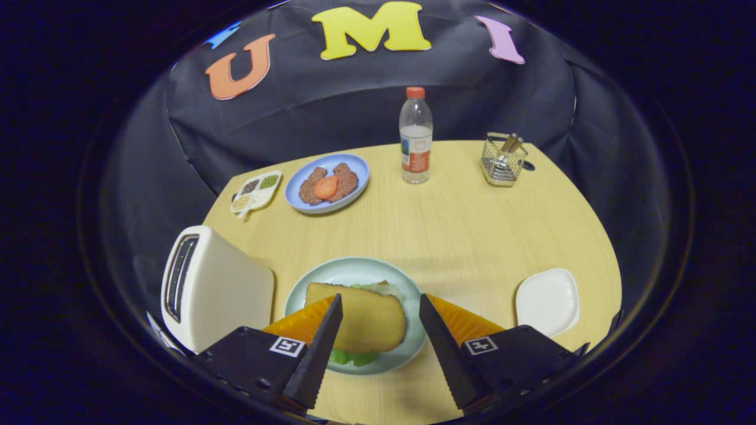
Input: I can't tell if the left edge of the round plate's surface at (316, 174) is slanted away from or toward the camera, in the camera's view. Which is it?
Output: Away from the camera.
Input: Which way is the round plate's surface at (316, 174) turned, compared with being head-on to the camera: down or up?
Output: Up.
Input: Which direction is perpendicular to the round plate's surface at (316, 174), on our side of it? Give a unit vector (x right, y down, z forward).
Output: x=-0.13, y=-0.61, z=-0.79
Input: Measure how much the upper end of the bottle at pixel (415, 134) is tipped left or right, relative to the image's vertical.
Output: Right by 1 degree.
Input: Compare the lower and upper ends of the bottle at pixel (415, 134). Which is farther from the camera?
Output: The lower end.
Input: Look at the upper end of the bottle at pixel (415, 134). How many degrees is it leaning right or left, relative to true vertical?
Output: Right by 3 degrees.
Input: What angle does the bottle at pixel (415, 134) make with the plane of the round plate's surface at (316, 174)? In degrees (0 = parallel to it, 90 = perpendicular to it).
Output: 81 degrees.
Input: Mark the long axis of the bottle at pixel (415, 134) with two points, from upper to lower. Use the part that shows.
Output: (415, 86) and (413, 183)
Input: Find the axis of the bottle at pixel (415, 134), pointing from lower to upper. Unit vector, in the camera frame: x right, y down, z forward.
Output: x=-0.08, y=-0.71, z=-0.70
